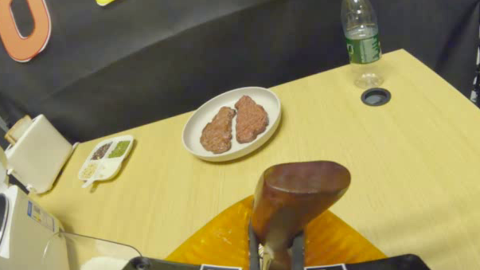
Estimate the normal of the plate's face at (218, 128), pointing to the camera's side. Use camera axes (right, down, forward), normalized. (-0.40, -0.65, -0.65)
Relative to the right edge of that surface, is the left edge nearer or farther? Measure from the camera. farther
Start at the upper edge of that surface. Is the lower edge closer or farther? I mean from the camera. closer
